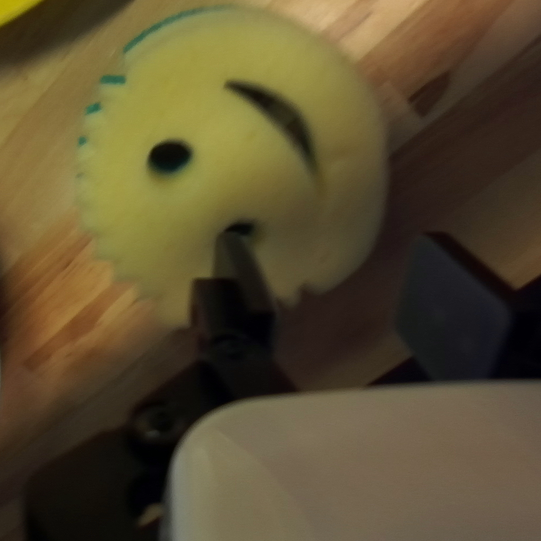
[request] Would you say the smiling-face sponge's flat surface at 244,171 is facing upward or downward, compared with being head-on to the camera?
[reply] downward
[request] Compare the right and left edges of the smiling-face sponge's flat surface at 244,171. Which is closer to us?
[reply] the left edge
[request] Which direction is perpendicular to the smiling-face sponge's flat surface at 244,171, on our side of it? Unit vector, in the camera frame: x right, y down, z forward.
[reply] (0.18, 0.47, -0.87)
